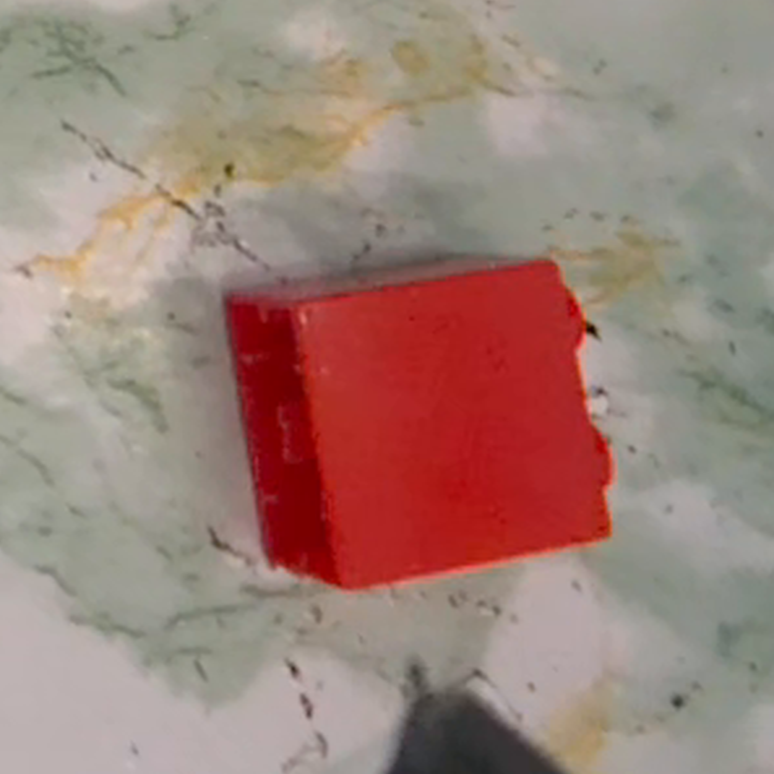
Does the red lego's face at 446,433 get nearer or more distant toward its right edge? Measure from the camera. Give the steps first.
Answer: Normal (right, down, forward): [0.59, 0.06, -0.80]
Result: More distant
